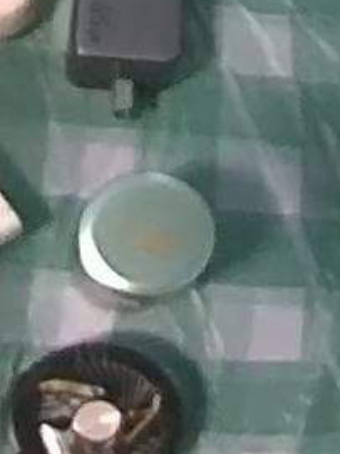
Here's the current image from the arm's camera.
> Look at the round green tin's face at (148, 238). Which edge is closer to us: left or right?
left
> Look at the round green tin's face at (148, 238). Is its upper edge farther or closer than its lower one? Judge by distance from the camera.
farther
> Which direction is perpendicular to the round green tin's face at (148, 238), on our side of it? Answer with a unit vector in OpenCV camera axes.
(0.17, -0.20, -0.96)
